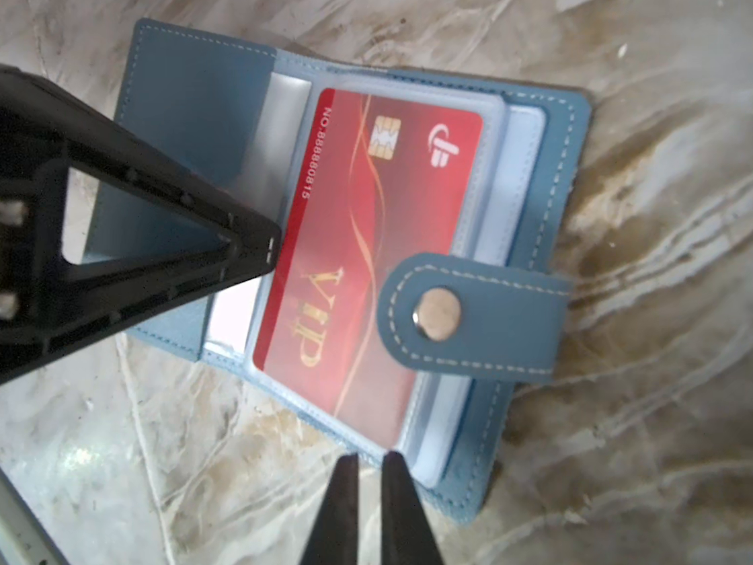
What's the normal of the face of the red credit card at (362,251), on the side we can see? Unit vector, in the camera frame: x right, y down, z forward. x=-0.46, y=0.03, z=-0.89
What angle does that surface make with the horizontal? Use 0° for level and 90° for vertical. 2°
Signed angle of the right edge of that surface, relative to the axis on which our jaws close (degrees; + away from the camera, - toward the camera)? -29
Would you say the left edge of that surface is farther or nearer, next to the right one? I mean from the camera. Farther
